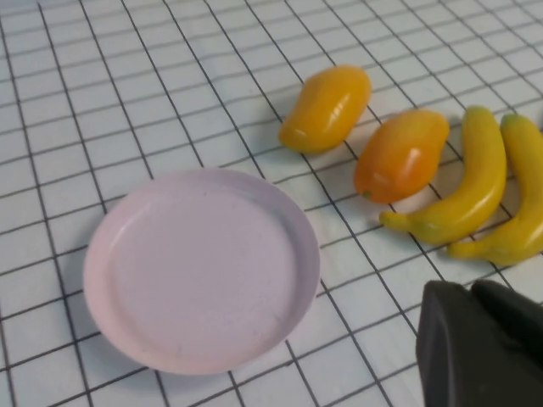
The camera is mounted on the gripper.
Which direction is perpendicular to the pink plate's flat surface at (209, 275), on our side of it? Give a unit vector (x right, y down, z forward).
(0.04, -0.56, -0.83)
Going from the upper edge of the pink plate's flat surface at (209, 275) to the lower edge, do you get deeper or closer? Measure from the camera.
Closer
